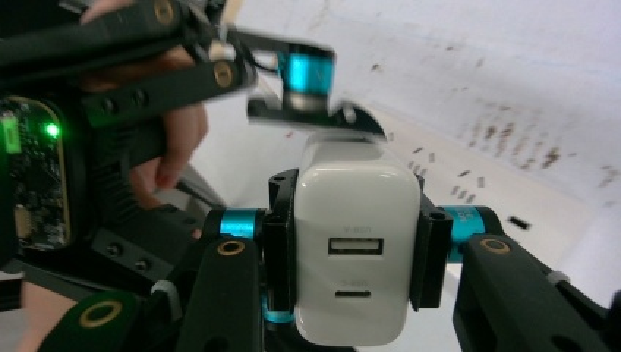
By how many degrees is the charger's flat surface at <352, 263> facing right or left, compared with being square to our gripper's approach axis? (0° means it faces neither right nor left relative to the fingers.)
left by 2°
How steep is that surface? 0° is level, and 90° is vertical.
44°
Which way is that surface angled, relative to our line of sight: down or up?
down
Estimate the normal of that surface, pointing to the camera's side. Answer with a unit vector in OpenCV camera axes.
[-0.03, 0.26, -0.96]
